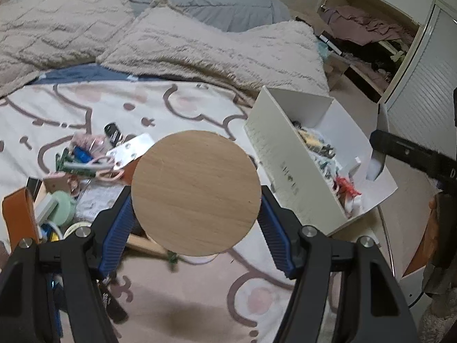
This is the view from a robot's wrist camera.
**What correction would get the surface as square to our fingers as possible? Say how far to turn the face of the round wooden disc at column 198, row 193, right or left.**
Turn it right by 6 deg

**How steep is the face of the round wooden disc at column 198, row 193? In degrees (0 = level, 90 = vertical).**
40 deg

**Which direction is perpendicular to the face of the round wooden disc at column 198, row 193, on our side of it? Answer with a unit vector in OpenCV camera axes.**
x=0.08, y=0.04, z=-1.00

